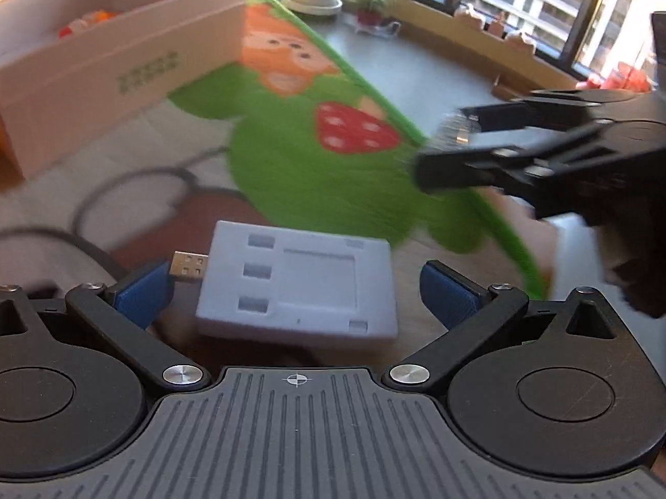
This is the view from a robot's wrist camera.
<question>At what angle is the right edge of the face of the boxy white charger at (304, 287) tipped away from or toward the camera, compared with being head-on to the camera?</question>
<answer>6 deg away</answer>
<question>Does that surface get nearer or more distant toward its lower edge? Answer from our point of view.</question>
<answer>nearer</answer>
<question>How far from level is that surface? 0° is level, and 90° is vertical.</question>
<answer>5 deg</answer>
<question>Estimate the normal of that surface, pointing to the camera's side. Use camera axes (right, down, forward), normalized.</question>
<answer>[0.14, -0.56, -0.82]</answer>
